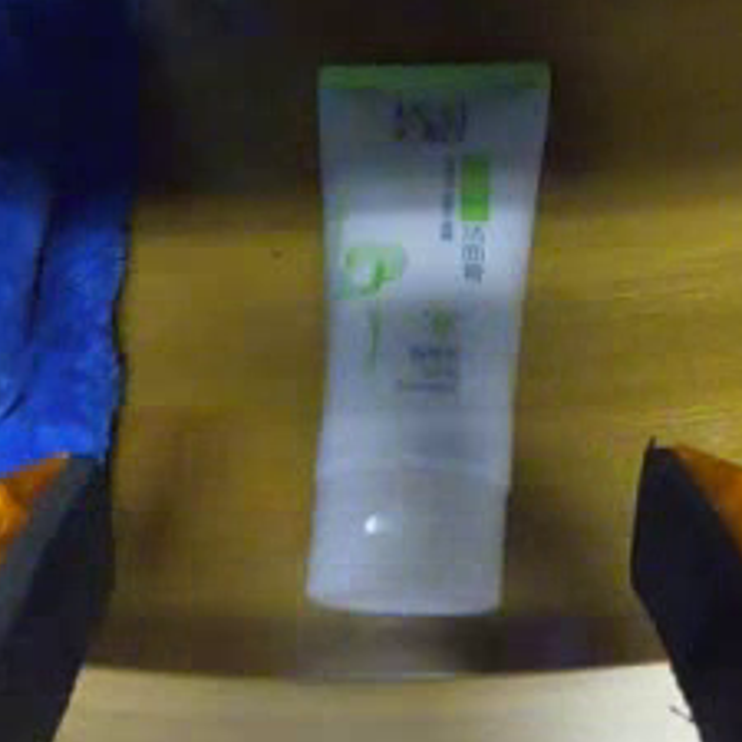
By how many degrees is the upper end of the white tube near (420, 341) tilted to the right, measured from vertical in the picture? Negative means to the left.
3

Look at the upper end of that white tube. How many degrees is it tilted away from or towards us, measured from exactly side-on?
21° away

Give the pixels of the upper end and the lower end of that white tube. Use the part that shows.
(433, 63) and (403, 618)

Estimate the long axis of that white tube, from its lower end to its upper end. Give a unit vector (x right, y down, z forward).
(0.06, -0.95, 0.30)

